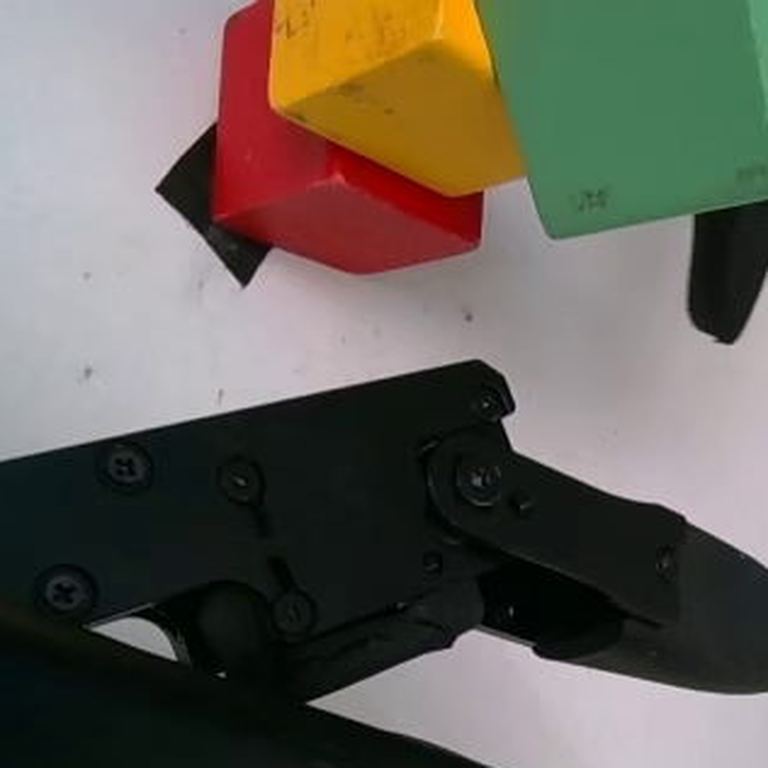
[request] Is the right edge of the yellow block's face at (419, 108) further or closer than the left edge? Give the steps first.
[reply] Normal (right, down, forward): (-0.08, 0.97, -0.22)
Result: closer
